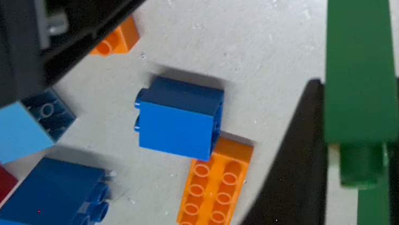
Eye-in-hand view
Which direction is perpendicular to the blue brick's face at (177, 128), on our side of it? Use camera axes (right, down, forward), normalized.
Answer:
(-0.34, 0.69, -0.64)
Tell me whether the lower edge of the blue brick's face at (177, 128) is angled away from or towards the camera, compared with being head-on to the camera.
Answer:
away from the camera
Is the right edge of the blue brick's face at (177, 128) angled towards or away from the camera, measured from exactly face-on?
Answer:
towards the camera
